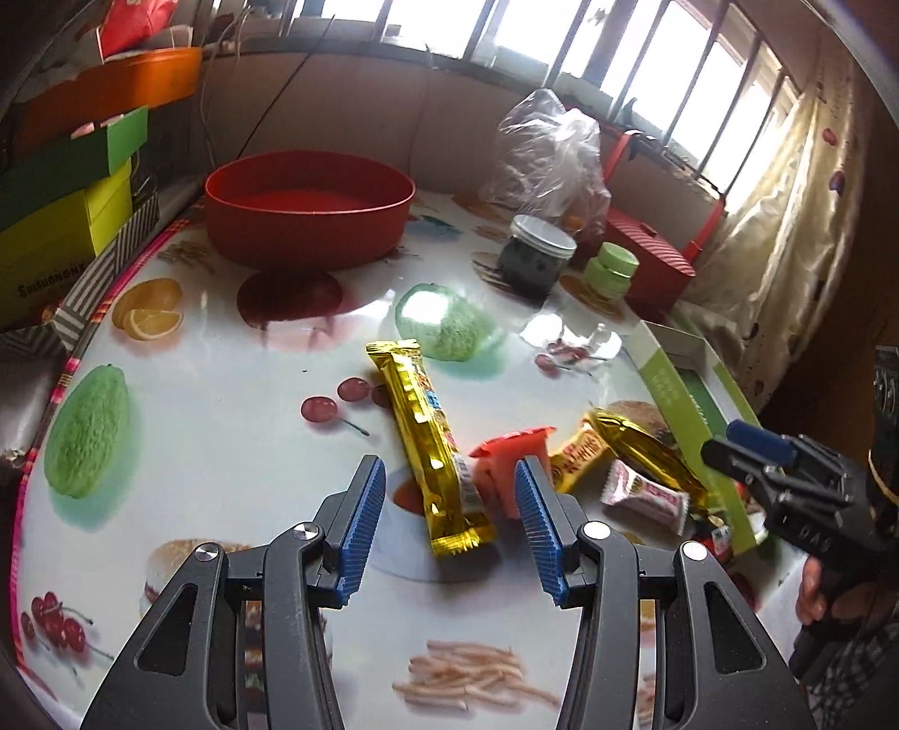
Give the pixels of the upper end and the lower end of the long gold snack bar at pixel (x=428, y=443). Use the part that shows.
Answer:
(x=390, y=336) and (x=470, y=549)
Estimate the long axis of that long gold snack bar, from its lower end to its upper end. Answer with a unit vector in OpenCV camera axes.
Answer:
(-0.35, -0.74, 0.58)
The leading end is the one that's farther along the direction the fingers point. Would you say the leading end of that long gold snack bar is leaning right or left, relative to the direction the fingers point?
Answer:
left
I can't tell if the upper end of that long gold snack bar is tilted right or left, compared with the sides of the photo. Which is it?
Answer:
left
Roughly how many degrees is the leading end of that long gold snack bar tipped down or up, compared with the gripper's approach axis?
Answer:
38 deg up
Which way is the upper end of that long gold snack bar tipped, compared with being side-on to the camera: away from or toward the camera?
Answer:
away from the camera
